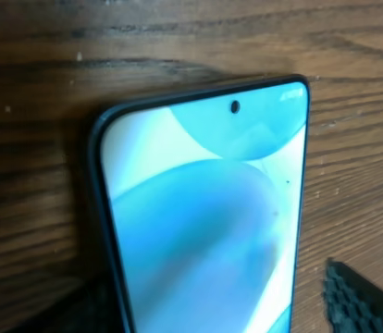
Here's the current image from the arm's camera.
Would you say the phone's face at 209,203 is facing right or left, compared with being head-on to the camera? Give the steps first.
Normal (right, down, forward): [0.43, 0.27, -0.86]
Result: Right
